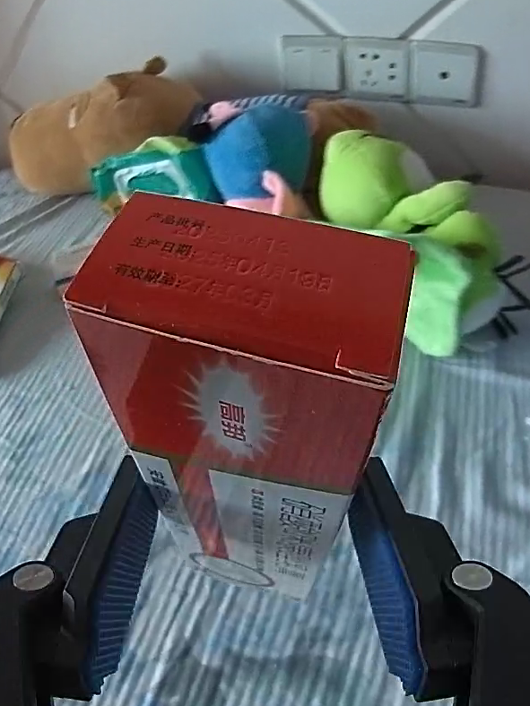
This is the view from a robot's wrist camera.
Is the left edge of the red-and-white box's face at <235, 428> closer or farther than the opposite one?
Farther

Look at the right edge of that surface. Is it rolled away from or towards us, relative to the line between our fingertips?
Towards

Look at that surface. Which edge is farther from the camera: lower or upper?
Lower

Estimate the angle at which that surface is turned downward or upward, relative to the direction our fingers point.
Down by 35 degrees

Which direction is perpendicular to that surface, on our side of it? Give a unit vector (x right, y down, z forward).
(-0.26, 0.77, -0.59)

